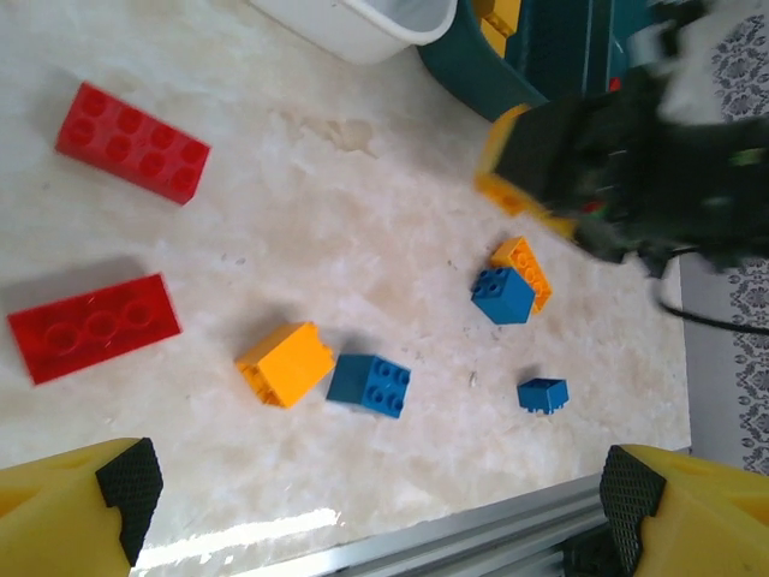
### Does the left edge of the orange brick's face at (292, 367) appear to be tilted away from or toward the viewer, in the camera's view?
Toward

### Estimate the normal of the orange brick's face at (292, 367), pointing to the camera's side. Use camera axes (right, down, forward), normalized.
(0.62, -0.10, -0.78)

